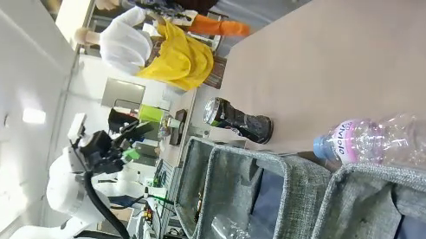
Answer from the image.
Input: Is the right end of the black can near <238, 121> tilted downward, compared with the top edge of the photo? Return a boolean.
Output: true
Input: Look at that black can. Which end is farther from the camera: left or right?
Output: right
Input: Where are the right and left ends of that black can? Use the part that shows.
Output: <271, 135> and <204, 108>
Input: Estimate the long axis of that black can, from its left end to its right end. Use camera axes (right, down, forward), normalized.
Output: x=0.91, y=0.33, z=0.25
